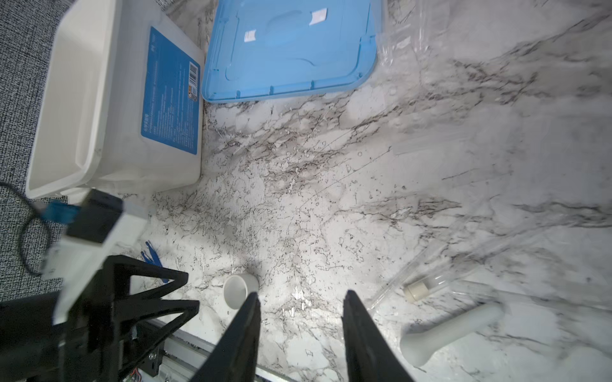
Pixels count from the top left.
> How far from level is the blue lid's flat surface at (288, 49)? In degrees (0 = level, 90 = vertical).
1°
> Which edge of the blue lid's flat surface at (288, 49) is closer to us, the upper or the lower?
lower
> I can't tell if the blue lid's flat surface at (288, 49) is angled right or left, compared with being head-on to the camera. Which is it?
left
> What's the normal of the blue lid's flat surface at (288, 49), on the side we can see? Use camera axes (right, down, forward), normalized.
[-0.43, -0.13, -0.89]
